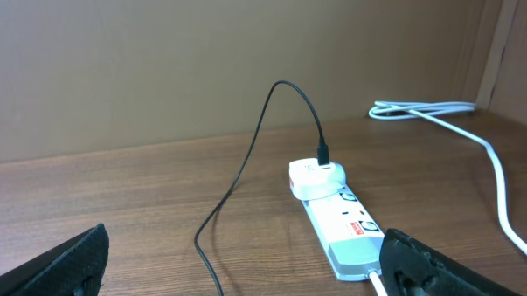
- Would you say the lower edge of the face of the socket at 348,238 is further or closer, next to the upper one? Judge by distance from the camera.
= Closer.
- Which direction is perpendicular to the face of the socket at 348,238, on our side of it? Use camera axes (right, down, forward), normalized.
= [-0.07, -0.87, -0.49]
